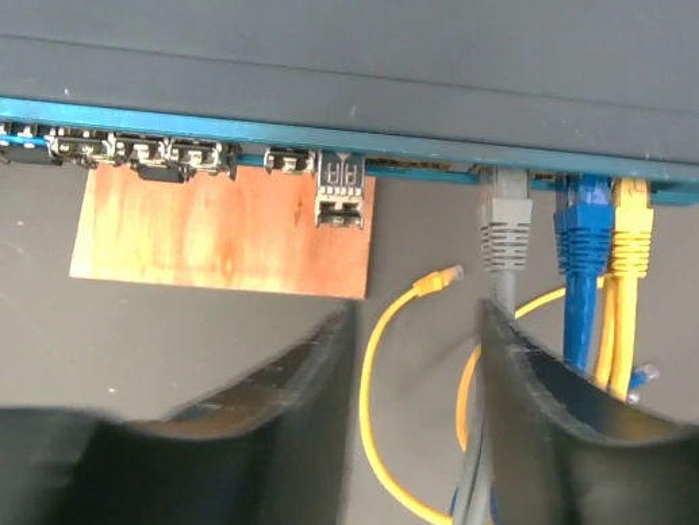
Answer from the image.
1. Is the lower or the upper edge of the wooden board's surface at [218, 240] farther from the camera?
The upper edge
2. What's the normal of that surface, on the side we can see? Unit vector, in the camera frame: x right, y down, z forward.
x=-0.02, y=-0.11, z=-0.99
